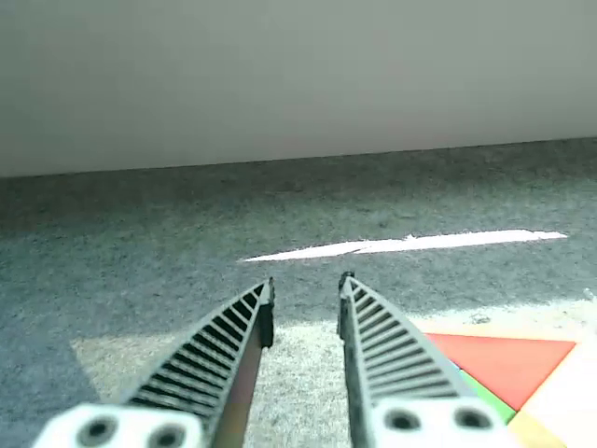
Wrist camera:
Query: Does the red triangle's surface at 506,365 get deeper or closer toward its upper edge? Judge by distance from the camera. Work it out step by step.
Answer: Normal (right, down, forward): (-0.04, -0.80, -0.60)
Result: deeper
